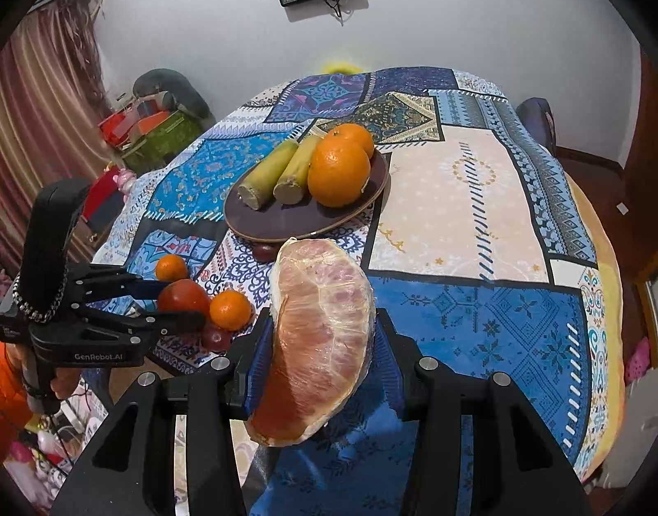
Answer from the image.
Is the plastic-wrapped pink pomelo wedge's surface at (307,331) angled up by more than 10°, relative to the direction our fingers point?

yes

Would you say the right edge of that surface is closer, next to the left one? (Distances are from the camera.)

yes

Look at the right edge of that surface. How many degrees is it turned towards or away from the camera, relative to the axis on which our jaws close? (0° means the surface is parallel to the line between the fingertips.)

6° towards

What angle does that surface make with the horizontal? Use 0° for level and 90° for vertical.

19°

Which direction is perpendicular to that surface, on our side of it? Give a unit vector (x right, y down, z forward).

x=-0.08, y=-0.31, z=-0.95

